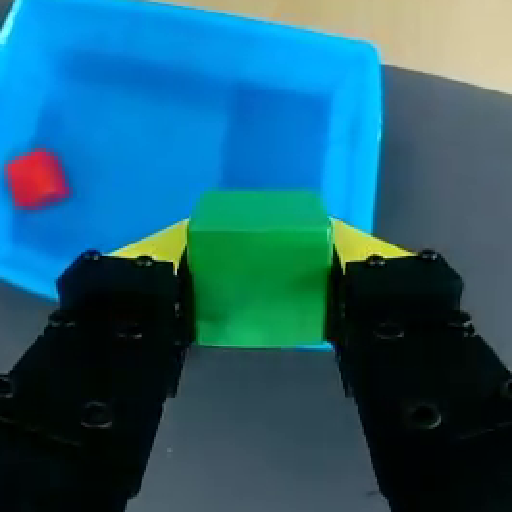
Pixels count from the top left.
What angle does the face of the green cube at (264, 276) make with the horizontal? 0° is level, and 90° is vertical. 16 degrees
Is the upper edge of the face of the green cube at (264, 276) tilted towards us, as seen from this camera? Yes
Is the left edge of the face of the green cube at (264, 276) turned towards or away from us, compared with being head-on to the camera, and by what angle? Towards us by 4 degrees
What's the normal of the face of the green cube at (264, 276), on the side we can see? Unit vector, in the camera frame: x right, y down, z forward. (0.04, 0.31, -0.95)
